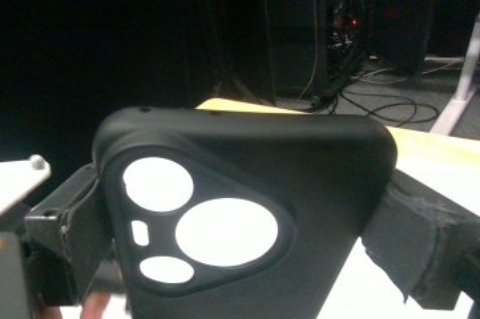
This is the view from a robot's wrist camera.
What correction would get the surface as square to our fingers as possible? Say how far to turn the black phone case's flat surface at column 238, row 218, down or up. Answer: turn it up by 9 degrees
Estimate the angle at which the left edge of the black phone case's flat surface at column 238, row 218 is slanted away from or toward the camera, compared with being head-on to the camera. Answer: toward the camera by 8 degrees
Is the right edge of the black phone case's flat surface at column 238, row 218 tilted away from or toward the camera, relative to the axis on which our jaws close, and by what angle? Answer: 0 degrees
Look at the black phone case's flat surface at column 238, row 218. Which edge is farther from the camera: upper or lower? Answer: the lower edge
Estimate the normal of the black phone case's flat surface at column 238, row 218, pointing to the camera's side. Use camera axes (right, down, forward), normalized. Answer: (0.12, 0.45, -0.88)
